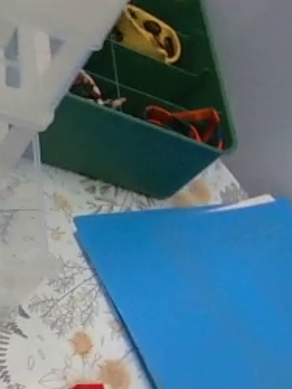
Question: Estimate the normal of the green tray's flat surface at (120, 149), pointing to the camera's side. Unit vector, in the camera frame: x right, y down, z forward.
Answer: [0.08, 0.82, -0.56]

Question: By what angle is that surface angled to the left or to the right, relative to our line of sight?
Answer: Right by 6°.

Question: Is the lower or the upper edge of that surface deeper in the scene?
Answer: Lower.

